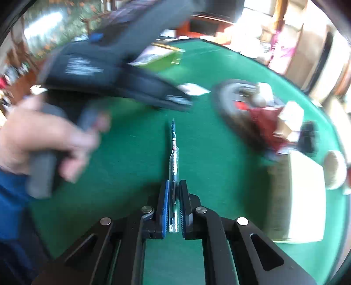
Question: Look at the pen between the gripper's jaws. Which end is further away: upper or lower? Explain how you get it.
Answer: Ends: upper (174, 118); lower (174, 232)
Axis, lower to upper (right, down, forward): (0.00, -0.77, 0.64)
Result: The upper end.

